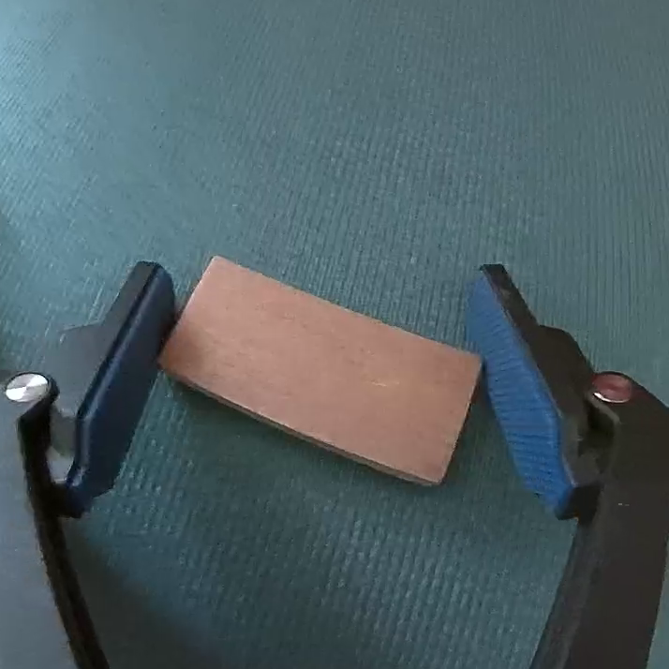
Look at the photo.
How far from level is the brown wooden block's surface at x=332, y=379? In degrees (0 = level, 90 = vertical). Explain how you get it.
Normal (right, down, forward): (0.03, -0.29, -0.96)
Up: (0.00, -0.31, -0.95)
Result: 2°.
